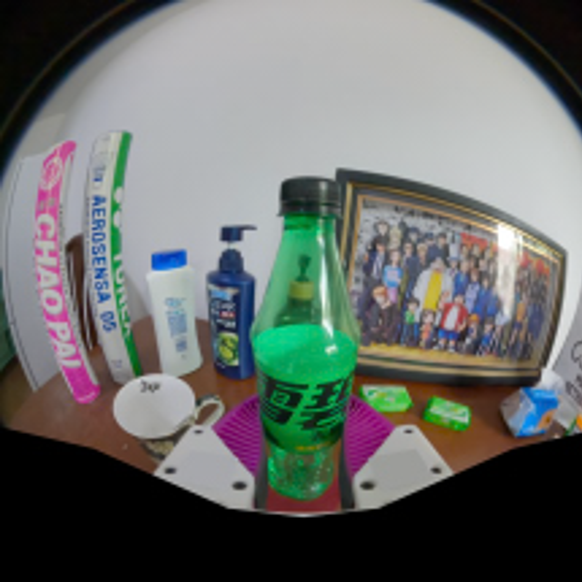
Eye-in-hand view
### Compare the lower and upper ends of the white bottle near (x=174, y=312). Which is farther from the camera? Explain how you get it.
Ends: upper (x=170, y=250); lower (x=183, y=374)
Axis, lower to upper (right, down, forward): (0.08, -0.96, -0.28)
Result: lower

